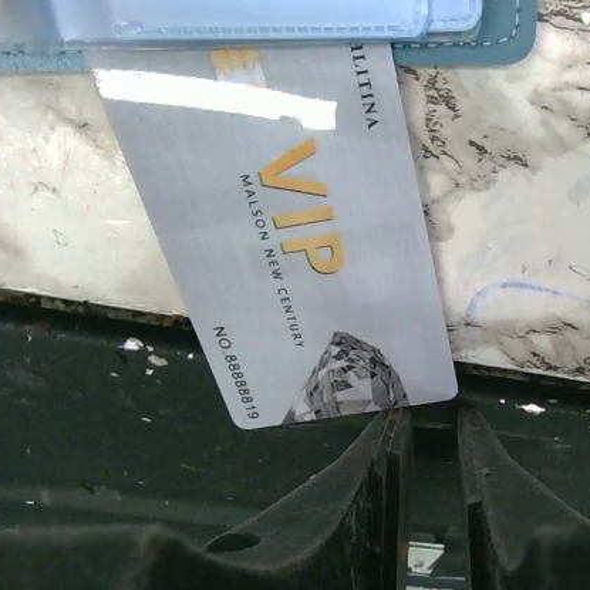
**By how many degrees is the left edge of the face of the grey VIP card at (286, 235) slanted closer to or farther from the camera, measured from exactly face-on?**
farther by 13 degrees

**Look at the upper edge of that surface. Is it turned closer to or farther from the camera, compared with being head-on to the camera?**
closer

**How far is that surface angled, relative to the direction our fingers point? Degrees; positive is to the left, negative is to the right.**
-3

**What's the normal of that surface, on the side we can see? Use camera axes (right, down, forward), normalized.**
x=-0.19, y=0.37, z=-0.91

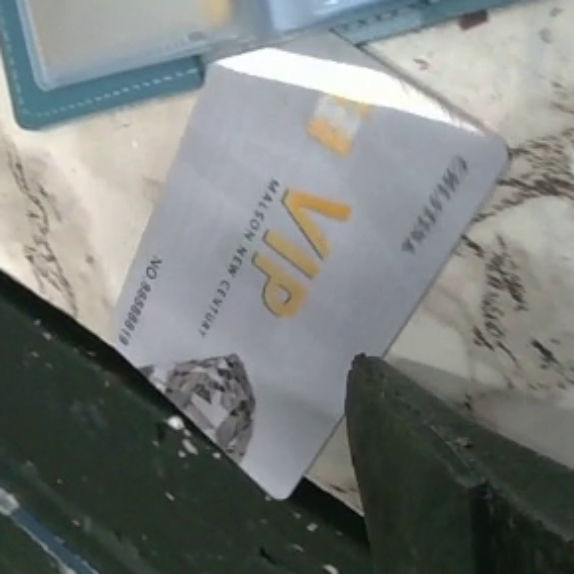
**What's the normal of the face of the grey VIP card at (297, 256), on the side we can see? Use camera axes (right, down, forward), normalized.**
x=-0.58, y=0.25, z=-0.78

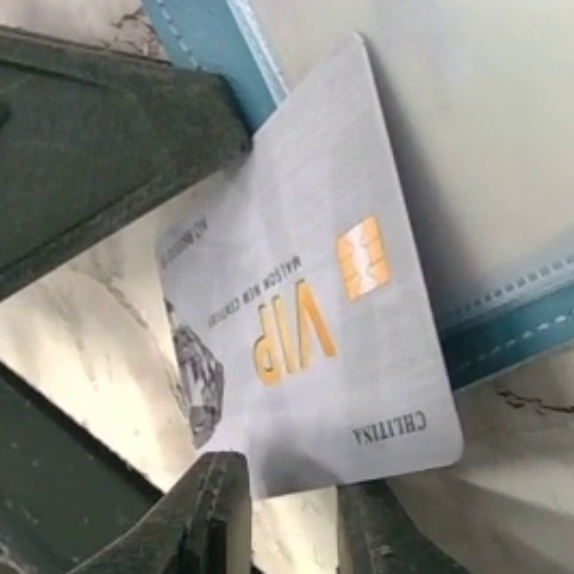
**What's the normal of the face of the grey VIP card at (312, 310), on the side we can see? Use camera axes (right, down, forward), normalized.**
x=-0.85, y=0.10, z=-0.51

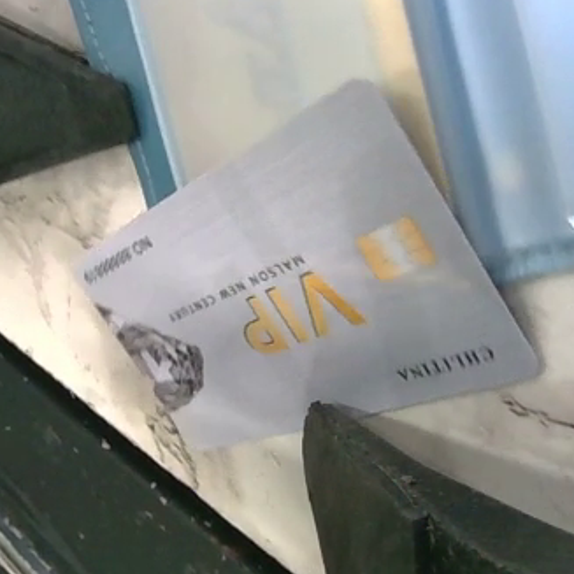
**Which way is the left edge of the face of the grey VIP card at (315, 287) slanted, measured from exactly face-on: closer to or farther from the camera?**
farther

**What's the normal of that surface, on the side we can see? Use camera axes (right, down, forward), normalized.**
x=-0.57, y=0.30, z=-0.76

